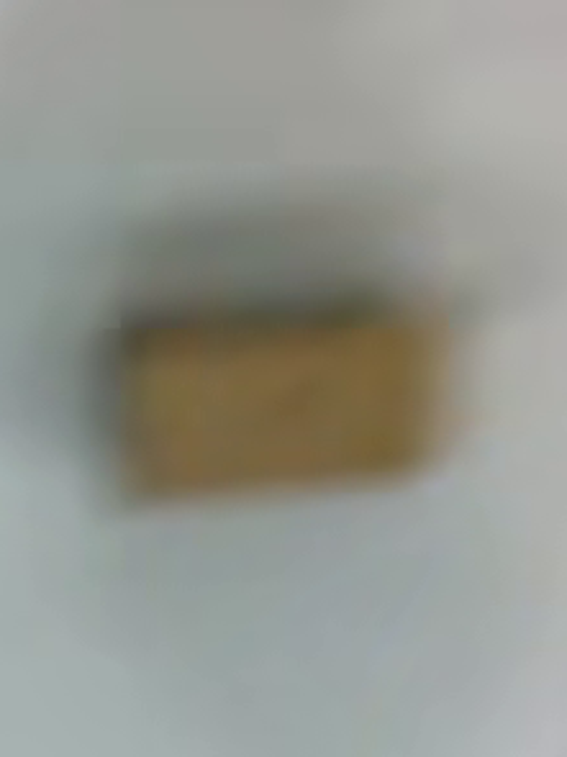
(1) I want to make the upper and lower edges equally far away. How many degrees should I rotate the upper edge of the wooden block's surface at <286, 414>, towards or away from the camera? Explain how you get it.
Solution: Normal (right, down, forward): (0.25, 0.27, -0.93)
Result: turn it 18° away from the camera
